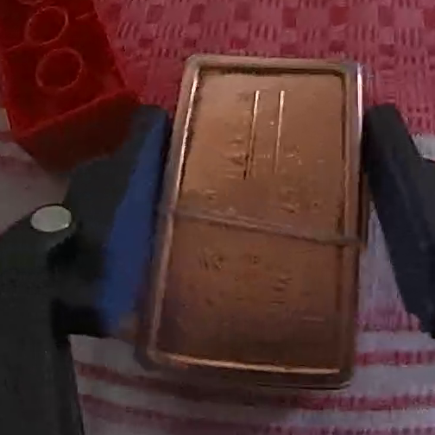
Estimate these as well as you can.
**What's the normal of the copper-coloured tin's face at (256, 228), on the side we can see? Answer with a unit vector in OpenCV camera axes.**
(-0.13, -0.25, -0.96)

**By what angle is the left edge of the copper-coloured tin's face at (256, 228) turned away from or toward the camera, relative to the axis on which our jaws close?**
away by 3°

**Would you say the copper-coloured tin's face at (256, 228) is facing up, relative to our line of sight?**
yes

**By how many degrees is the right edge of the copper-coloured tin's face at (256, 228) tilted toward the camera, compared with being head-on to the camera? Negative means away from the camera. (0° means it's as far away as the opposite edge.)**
4

